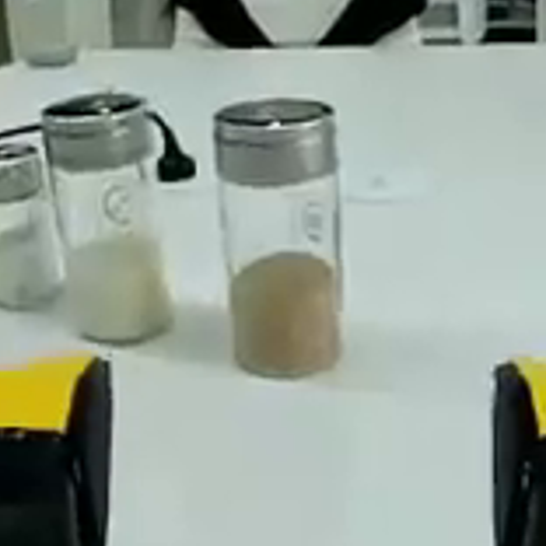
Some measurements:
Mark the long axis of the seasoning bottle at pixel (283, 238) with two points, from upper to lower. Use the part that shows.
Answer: (276, 100) and (290, 375)
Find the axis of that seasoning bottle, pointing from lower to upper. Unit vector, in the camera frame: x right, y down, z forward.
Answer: (-0.05, -0.88, -0.47)
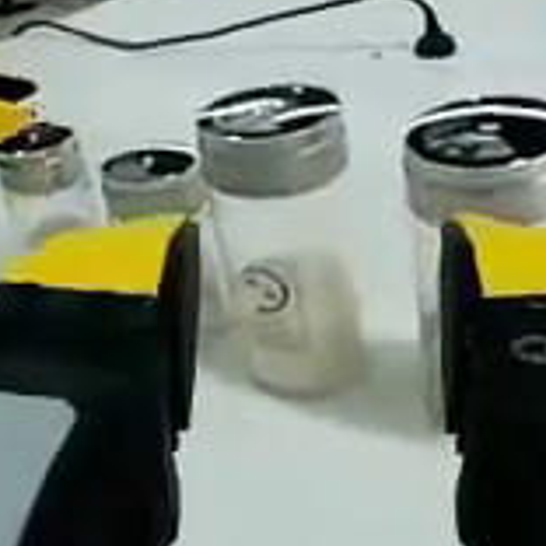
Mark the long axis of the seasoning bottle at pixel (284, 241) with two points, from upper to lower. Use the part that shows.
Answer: (262, 86) and (309, 393)
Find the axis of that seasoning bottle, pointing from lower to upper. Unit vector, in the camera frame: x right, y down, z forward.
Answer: (-0.13, -0.84, -0.53)
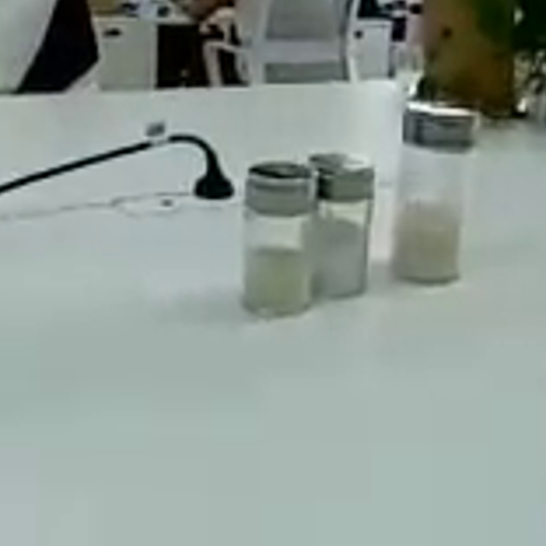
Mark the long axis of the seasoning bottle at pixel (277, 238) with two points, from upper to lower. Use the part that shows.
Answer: (281, 162) and (273, 314)
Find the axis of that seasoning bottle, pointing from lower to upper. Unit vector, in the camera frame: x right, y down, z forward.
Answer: (0.05, -0.93, -0.37)
